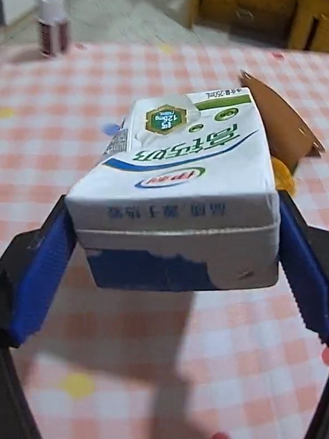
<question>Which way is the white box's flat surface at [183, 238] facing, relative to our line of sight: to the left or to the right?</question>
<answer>Left</answer>
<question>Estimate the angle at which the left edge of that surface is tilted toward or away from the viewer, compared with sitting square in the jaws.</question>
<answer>Away by 10 deg</answer>
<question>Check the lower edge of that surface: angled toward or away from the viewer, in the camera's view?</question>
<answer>Away</answer>
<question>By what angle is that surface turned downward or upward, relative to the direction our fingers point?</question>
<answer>Down by 1 deg</answer>
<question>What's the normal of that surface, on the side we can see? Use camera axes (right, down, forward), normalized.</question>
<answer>(-0.18, 0.55, -0.82)</answer>
